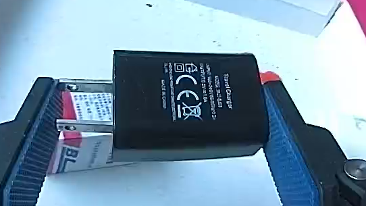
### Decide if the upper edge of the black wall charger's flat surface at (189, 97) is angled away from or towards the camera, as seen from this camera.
Away

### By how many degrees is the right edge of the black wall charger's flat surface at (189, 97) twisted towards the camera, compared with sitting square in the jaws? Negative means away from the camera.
-3

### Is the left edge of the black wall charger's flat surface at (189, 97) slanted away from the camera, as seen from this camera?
No

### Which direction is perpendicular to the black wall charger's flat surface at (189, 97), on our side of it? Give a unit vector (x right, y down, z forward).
(0.13, -0.34, -0.93)

